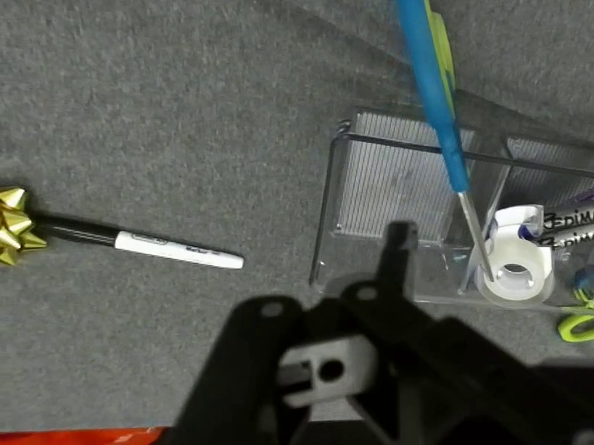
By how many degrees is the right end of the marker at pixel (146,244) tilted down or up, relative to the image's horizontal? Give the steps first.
Ends: right (243,264); left (31,221)
Result: Down by 11 degrees
